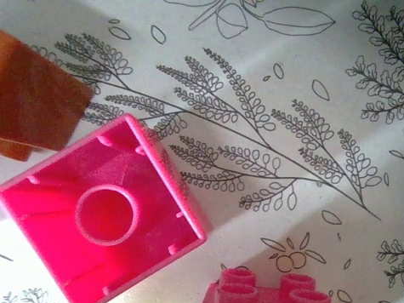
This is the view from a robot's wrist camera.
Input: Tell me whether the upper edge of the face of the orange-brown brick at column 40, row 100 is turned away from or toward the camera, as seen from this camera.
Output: Toward.
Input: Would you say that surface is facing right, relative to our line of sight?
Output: Yep.
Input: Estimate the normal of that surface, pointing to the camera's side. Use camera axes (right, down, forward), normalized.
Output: (0.89, 0.42, -0.15)
